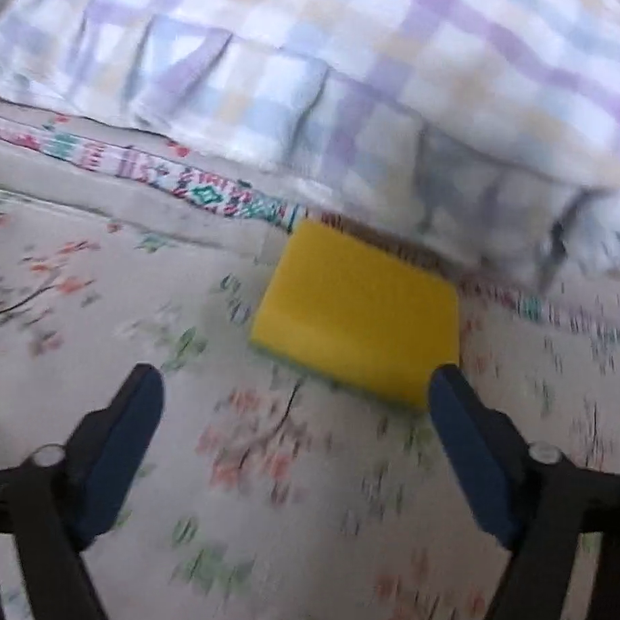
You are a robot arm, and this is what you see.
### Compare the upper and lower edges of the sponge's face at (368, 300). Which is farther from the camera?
The upper edge

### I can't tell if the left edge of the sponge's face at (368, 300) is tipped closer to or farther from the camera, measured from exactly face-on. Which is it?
Closer to the camera

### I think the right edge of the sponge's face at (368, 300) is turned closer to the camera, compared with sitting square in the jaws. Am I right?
No

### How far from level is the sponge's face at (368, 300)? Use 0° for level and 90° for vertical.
2°

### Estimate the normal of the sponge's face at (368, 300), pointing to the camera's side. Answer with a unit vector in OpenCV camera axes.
x=0.32, y=-0.46, z=-0.83

